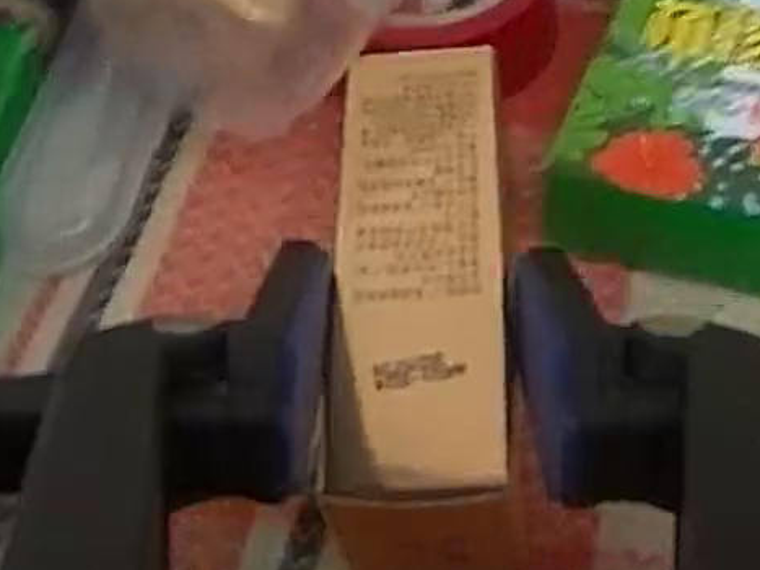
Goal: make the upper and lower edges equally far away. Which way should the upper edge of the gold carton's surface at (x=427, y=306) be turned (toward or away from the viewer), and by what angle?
turn it 30° toward the viewer

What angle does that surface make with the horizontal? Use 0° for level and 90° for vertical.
5°

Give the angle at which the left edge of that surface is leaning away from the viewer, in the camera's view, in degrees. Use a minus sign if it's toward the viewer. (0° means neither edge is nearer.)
7

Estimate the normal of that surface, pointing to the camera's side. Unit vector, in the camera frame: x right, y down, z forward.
x=-0.13, y=-0.52, z=-0.85

